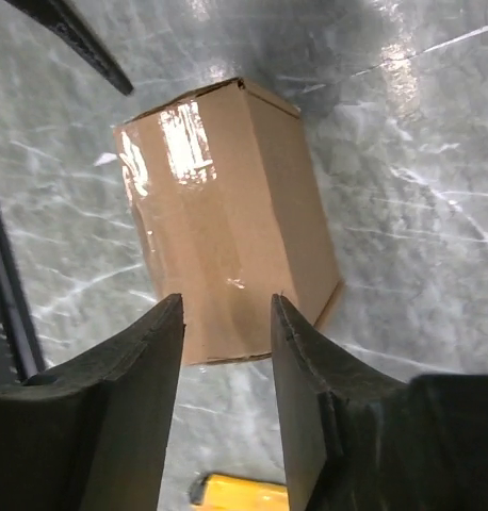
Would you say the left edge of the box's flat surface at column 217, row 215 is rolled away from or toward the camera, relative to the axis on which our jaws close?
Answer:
Away.
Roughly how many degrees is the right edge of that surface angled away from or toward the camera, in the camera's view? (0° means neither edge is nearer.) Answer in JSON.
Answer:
{"direction": "toward", "degrees": 18}
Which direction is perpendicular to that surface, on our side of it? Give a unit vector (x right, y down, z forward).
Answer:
(-0.25, 0.12, -0.96)
